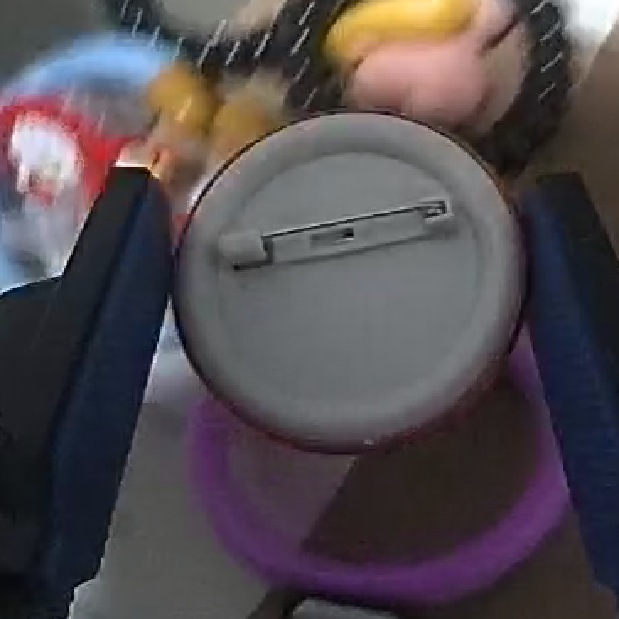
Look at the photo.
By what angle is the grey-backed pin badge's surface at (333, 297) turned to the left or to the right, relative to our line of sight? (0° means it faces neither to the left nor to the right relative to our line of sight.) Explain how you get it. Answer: Normal (right, down, forward): x=-0.18, y=-0.29, z=-0.94
Result: 10° left
